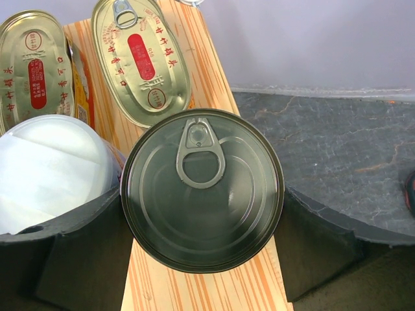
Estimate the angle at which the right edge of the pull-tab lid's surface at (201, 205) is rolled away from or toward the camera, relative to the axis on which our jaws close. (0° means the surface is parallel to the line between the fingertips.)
3° away.
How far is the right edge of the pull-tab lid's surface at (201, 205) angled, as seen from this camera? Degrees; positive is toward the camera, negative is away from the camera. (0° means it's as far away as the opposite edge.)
-2
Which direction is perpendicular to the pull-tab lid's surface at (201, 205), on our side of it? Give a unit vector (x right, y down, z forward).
(0.06, -0.11, -0.99)
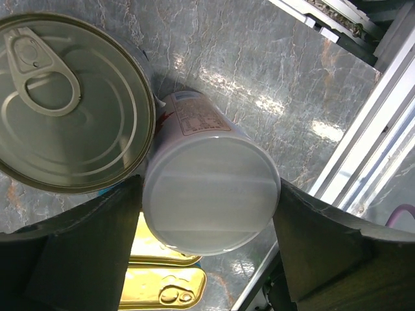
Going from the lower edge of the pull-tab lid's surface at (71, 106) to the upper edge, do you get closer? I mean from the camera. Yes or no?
Yes.
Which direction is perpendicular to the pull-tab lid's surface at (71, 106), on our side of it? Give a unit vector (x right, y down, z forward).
(0.19, 0.41, -0.89)
